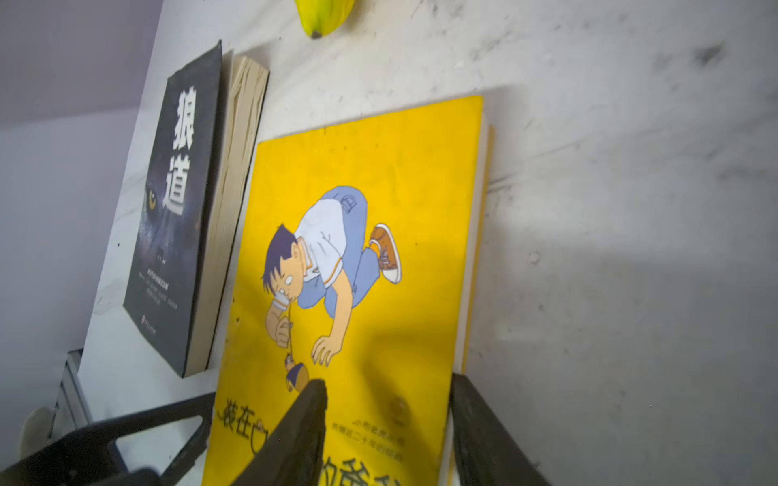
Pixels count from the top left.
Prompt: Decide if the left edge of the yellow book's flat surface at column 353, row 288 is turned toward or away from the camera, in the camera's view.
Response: away

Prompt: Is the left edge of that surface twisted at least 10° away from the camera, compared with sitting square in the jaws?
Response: yep

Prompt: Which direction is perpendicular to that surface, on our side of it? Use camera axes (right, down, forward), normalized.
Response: (-0.53, -0.11, -0.84)

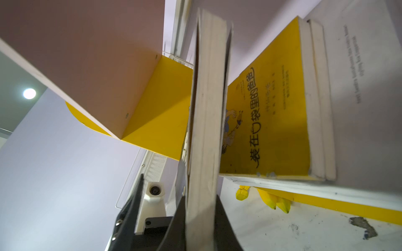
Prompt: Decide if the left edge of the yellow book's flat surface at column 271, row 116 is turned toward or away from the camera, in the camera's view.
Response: away

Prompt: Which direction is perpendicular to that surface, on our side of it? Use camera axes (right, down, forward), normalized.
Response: (-0.94, -0.26, -0.24)

